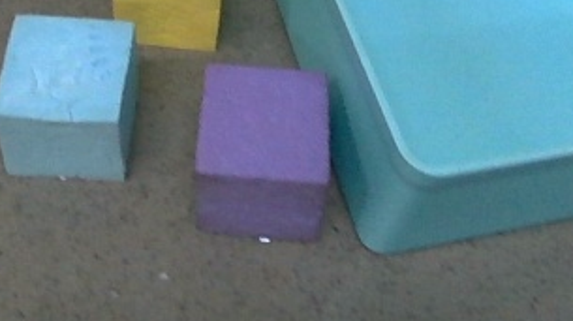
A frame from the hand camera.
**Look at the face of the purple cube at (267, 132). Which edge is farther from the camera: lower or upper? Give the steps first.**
Normal (right, down, forward): [0.10, -0.48, -0.87]
Result: Upper.

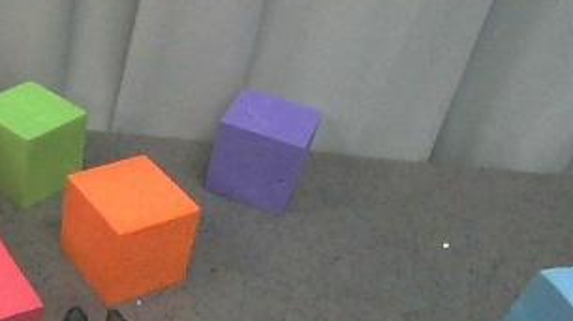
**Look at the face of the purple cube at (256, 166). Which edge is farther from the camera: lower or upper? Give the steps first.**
Normal (right, down, forward): [-0.26, 0.47, -0.84]
Result: Lower.

